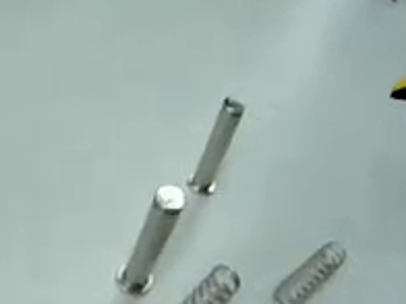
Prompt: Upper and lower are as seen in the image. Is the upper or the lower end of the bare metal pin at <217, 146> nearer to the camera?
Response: The upper end.

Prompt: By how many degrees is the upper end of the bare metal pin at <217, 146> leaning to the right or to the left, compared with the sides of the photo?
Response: 22 degrees to the right.

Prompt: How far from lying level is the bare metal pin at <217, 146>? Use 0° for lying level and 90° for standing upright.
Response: 89 degrees.

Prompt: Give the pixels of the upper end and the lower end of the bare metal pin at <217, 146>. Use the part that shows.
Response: <235, 100> and <197, 192>

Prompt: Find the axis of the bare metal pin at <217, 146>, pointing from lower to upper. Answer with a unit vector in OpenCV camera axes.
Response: (0.30, -0.73, -0.62)

